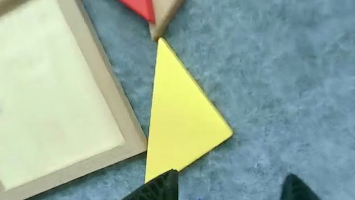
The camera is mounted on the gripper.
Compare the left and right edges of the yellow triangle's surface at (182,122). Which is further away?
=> The left edge.
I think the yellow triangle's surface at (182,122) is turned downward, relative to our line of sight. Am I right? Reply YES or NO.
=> YES
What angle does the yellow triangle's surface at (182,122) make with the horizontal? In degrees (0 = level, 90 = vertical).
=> 3°.
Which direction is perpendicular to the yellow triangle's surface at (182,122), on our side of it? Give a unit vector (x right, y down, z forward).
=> [-0.18, 0.09, -0.98]
